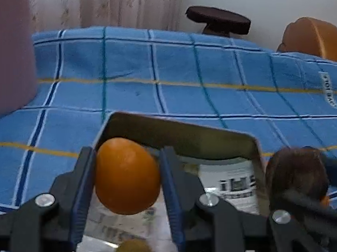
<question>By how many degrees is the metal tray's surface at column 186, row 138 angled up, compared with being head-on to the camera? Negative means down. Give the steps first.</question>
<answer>Normal (right, down, forward): (-0.11, 0.63, -0.77)
Result: -42</answer>
